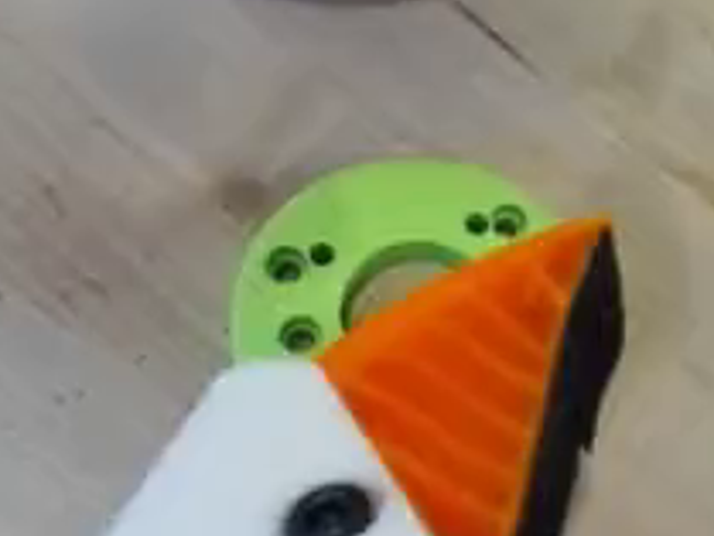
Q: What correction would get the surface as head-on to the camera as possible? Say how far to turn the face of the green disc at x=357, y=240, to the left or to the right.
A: 0 degrees
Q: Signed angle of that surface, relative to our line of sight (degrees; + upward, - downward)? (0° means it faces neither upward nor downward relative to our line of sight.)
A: 19
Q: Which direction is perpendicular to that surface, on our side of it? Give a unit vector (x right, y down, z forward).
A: x=0.01, y=-0.30, z=-0.95
